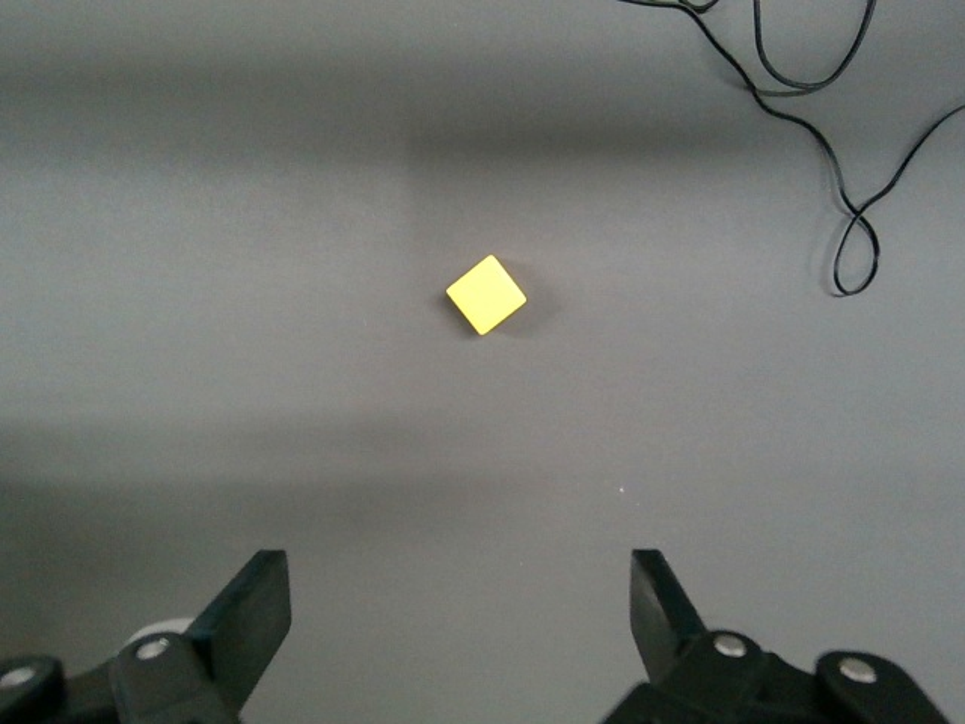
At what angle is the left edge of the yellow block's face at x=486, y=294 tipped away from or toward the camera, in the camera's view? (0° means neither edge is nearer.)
Toward by 1°
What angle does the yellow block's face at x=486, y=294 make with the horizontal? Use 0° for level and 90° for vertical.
4°
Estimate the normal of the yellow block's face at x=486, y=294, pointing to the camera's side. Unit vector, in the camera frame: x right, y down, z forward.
[0.01, 0.11, -0.99]
